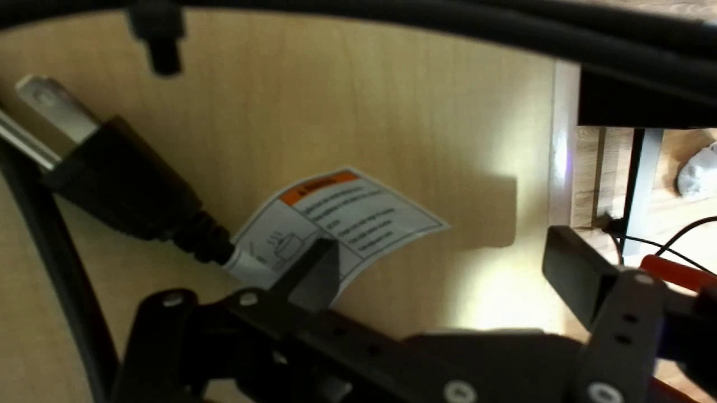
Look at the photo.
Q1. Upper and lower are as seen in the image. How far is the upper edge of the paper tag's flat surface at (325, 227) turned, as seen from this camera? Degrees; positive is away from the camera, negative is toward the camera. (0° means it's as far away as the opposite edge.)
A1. -8

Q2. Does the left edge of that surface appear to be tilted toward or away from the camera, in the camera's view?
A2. toward the camera

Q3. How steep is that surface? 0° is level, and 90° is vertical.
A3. 8 deg

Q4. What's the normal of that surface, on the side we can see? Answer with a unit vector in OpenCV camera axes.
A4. (0.27, 0.08, -0.96)

